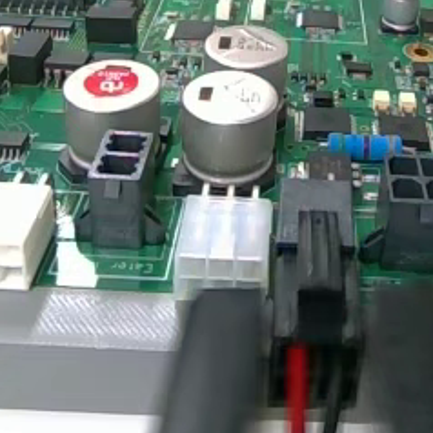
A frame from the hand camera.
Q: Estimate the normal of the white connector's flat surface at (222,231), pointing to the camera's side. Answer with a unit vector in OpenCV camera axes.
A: [0.04, -0.65, -0.76]
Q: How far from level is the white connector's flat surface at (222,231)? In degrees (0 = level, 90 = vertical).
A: 7°
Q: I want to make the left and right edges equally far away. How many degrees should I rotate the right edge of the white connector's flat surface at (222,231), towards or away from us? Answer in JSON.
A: {"turn": "towards", "degrees": 4}
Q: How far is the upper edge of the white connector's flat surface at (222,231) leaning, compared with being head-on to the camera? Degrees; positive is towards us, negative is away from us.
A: -39
